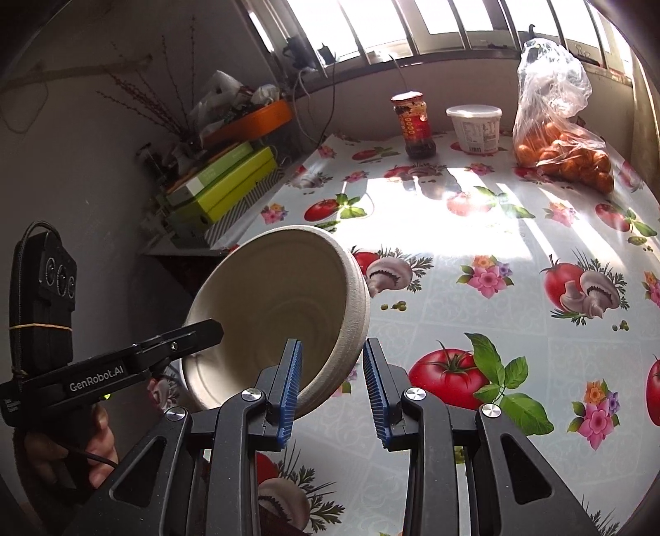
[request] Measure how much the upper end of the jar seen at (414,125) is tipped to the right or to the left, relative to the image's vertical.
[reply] to the left by 14°
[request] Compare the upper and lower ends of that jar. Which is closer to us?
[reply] the upper end
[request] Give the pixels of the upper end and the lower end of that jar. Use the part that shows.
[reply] (405,91) and (422,159)
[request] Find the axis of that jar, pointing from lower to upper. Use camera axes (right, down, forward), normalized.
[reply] x=-0.34, y=-0.70, z=-0.63
